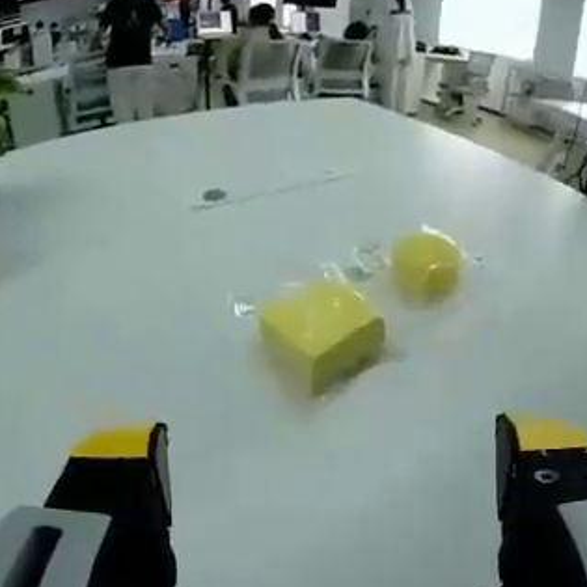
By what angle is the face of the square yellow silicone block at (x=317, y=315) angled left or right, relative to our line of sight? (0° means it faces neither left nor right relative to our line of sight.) 4° right
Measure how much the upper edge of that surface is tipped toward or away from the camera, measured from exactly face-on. 47° away from the camera
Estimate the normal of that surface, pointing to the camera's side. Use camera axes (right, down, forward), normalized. [0.02, -0.76, -0.64]
